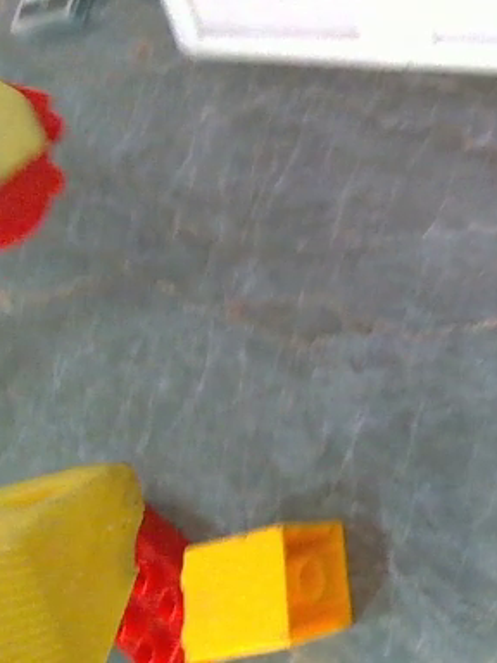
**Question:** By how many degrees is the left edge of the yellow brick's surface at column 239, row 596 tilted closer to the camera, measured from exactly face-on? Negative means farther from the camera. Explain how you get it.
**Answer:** Normal (right, down, forward): x=-0.66, y=-0.24, z=-0.71
Result: -42

